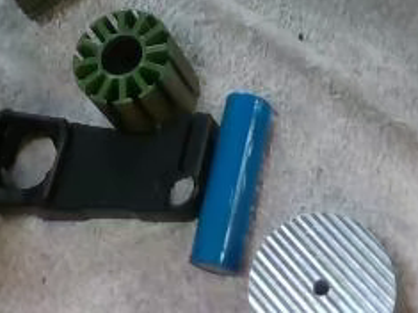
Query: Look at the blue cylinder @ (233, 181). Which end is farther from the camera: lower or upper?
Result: Upper
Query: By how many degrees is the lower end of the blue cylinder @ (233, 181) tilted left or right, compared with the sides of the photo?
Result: 11 deg left
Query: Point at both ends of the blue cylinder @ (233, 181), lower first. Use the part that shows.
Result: (216, 273) and (250, 94)
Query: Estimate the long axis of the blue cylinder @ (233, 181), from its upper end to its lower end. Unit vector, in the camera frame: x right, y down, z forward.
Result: (-0.20, 0.94, -0.27)
